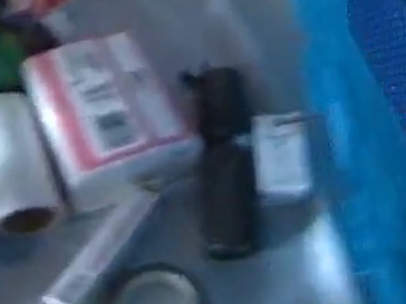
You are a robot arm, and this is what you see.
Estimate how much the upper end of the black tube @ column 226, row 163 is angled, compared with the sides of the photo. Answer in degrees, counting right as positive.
-4
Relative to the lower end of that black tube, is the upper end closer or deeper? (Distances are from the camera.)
Deeper.
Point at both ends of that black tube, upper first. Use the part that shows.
column 218, row 66 and column 232, row 260
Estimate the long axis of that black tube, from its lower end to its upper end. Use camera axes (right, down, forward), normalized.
(-0.06, -0.89, 0.45)
